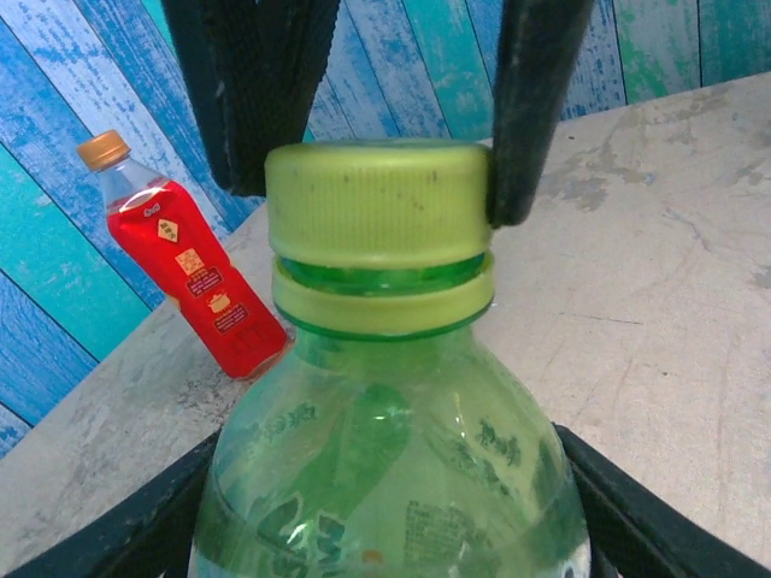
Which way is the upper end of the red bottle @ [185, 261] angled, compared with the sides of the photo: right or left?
Left.
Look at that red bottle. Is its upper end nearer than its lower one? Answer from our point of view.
Yep.
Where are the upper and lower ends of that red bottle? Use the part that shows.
[95, 137] and [264, 368]
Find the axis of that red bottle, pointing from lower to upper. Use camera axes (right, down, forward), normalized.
[-0.41, -0.79, -0.46]
